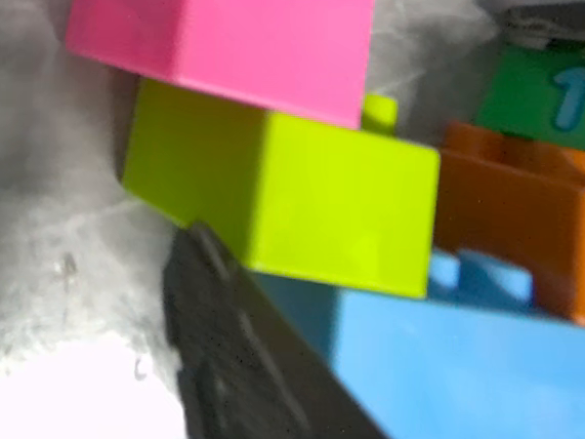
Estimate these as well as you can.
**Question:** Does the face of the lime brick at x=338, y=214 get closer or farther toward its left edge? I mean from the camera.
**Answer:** closer

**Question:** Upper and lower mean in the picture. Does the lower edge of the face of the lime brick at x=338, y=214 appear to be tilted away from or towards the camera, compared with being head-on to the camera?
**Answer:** away from the camera

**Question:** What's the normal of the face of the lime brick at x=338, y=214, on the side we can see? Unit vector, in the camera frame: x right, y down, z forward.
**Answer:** (0.63, 0.22, -0.74)

